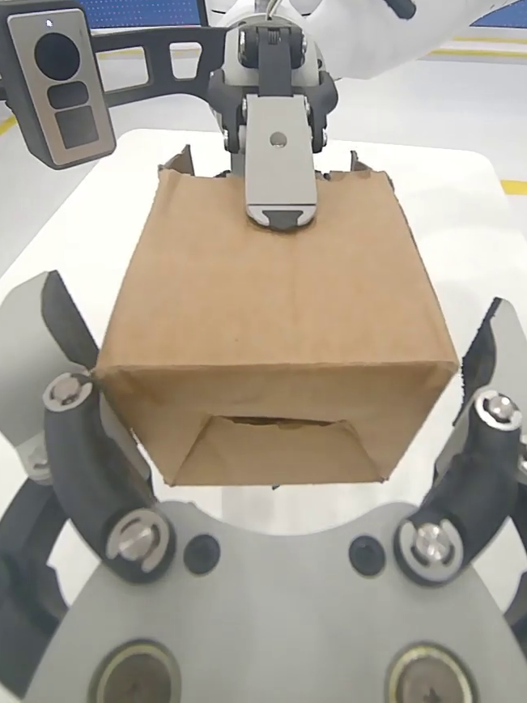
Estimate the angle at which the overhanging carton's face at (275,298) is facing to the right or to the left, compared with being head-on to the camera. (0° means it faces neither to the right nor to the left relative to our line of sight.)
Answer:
1° to the left.
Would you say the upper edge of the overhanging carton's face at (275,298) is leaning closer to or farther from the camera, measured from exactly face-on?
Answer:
Farther from the camera.
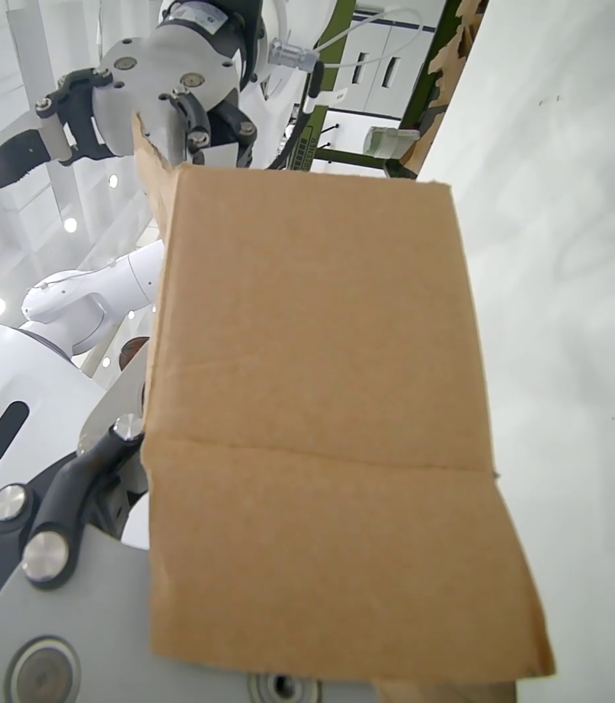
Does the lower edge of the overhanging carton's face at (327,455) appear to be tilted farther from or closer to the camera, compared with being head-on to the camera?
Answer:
Closer to the camera.
